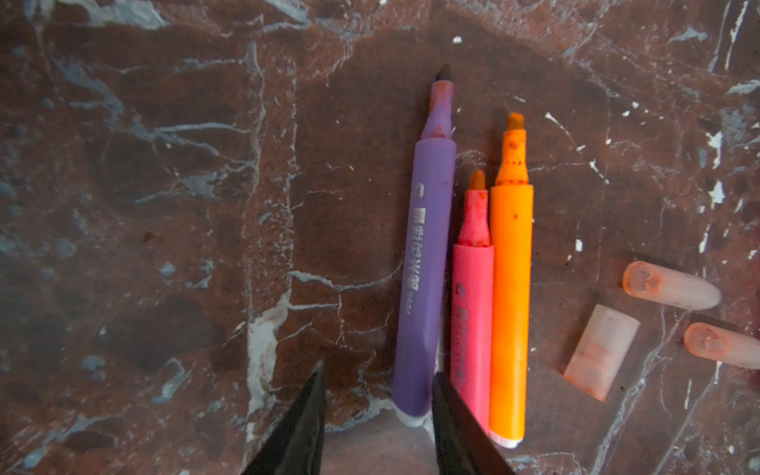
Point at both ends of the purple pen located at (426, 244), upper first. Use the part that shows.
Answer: (444, 65) and (408, 424)
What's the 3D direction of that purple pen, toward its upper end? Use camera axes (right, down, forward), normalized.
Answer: (0.09, -0.99, -0.07)
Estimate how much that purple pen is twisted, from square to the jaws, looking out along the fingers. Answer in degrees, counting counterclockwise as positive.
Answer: -6
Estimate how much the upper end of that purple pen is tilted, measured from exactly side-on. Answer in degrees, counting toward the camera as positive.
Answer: 6
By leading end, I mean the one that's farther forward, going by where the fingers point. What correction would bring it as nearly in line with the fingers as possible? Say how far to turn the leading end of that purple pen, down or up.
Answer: Turn it down by 67 degrees.
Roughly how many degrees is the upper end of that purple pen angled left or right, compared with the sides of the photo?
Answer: Right by 6 degrees.
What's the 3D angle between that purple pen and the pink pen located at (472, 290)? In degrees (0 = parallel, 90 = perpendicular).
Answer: 5 degrees.
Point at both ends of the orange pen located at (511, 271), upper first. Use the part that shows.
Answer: (514, 113) and (507, 447)
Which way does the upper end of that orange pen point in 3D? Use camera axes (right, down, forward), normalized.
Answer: (-0.01, -1.00, -0.06)
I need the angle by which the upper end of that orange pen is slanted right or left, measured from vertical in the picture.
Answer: Right by 1 degree.
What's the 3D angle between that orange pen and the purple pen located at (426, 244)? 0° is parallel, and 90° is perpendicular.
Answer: 6 degrees.
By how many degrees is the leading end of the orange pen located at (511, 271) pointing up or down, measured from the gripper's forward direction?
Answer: Up by 67 degrees.
